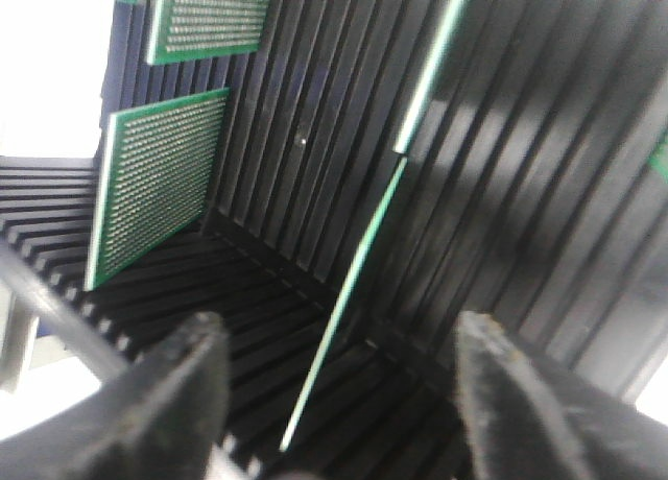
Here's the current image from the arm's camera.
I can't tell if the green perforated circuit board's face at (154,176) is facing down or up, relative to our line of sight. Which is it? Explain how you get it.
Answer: Normal (right, down, forward): x=0.93, y=0.36, z=-0.11
Result: Down.
